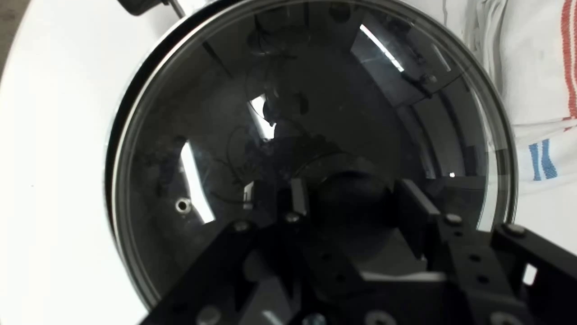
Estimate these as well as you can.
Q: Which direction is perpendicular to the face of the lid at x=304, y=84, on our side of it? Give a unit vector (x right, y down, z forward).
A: x=0.09, y=0.05, z=-0.99
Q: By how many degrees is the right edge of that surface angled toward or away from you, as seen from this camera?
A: 8 degrees away
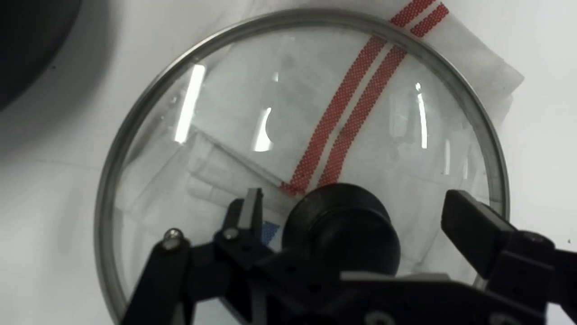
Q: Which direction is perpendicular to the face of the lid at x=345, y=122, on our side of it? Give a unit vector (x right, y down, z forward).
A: x=0.25, y=-0.07, z=-0.97
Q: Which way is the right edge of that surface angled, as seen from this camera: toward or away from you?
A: away
